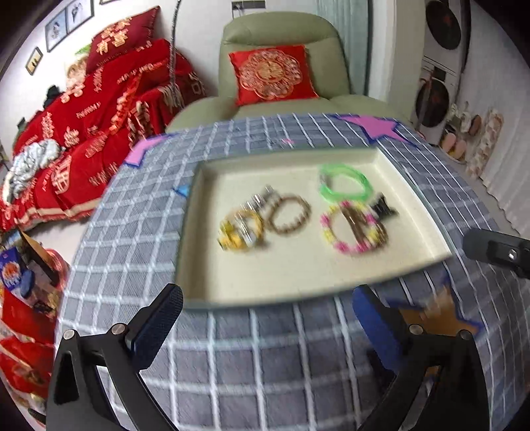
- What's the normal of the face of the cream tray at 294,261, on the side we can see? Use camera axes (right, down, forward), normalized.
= (-0.06, -0.66, -0.75)
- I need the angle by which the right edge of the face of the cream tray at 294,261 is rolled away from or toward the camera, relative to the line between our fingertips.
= 4° toward
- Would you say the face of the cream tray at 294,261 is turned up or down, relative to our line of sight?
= Up
